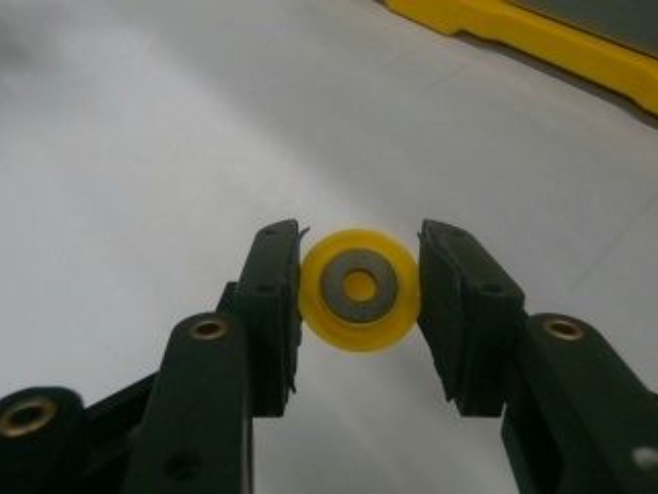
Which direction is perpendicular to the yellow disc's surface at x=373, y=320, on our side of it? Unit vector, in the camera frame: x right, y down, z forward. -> x=-0.02, y=-0.05, z=-1.00
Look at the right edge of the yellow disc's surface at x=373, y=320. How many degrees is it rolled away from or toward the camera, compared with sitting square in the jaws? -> toward by 2 degrees
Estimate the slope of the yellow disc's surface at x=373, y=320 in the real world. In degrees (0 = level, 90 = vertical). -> 34 degrees
